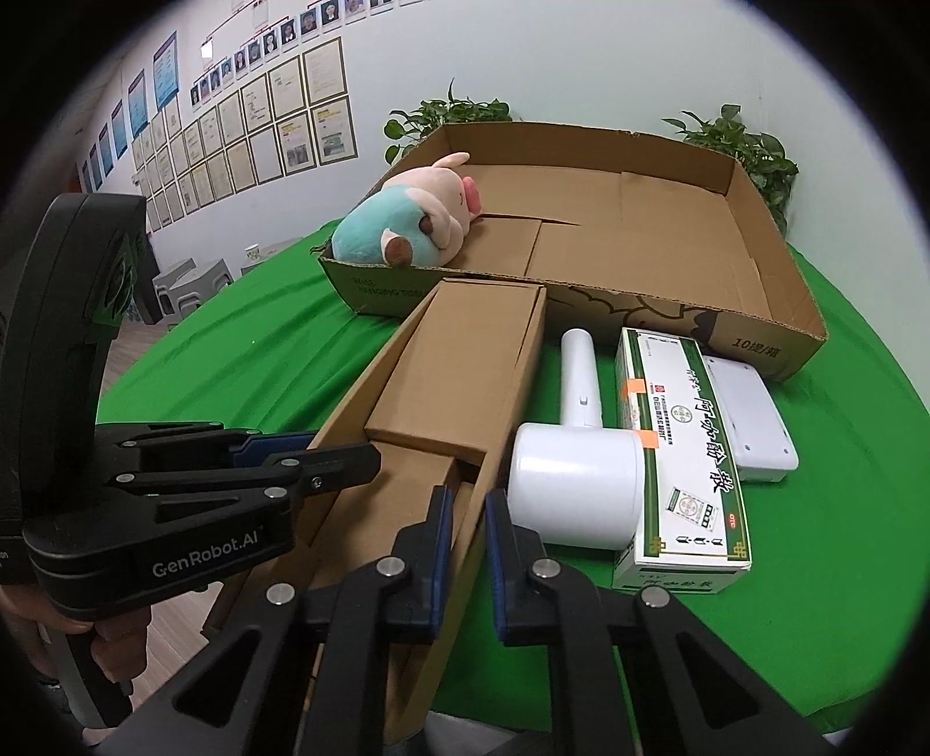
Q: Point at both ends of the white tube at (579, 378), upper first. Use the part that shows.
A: (576, 328) and (581, 428)
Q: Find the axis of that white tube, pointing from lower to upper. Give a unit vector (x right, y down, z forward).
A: x=0.23, y=-0.56, z=0.80
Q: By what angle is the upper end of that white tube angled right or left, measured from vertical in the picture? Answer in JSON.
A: {"direction": "left", "degrees": 3}
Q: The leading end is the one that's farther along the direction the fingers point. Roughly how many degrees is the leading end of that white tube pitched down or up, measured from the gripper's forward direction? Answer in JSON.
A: {"direction": "up", "degrees": 24}
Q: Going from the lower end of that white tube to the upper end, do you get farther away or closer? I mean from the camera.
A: Farther away
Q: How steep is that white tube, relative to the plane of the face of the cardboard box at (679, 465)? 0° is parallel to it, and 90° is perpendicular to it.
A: 5°
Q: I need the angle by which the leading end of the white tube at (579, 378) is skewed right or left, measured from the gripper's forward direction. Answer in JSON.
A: {"direction": "right", "degrees": 14}
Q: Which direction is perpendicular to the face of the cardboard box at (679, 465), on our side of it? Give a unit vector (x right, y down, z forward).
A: x=-0.09, y=-0.77, z=-0.63
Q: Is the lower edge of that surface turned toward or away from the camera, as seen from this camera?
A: Toward
